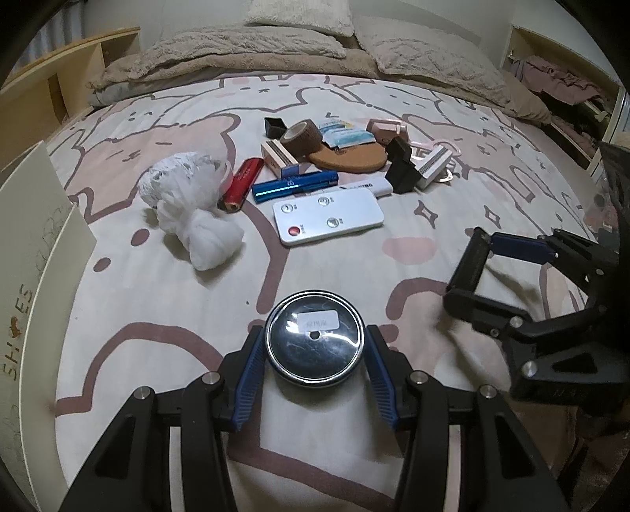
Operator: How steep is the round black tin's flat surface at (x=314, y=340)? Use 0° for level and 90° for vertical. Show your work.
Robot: Normal (right, down, forward): [0.01, -0.57, -0.82]
Up: [0.06, -0.62, -0.79]
Result: 4°
